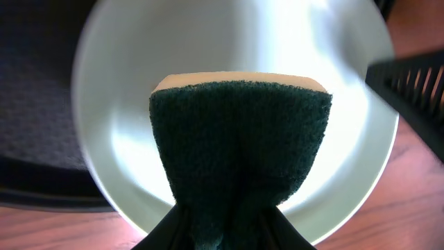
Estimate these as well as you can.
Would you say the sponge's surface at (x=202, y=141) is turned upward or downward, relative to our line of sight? Down
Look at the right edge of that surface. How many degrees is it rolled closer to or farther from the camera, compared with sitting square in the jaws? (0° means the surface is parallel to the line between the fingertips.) 0 deg
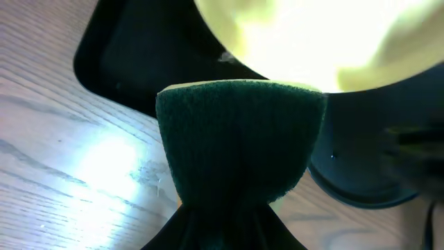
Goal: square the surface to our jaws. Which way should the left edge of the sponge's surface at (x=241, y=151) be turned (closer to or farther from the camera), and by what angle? Turn it 5 deg farther from the camera
